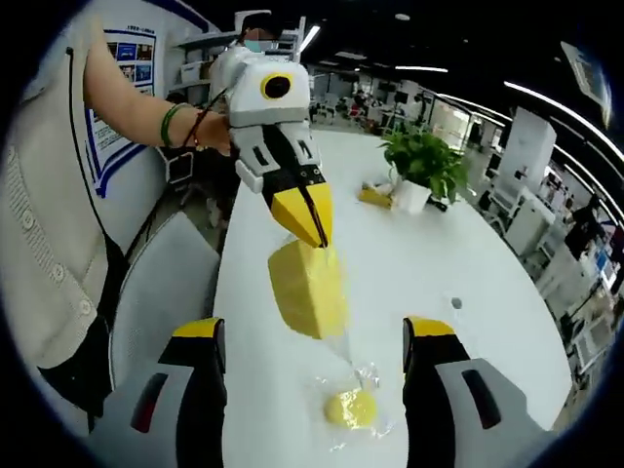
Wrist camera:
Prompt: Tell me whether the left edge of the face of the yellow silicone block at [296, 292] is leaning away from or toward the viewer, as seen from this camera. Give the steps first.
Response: Normal (right, down, forward): (-0.72, 0.10, -0.69)
Result: Away.

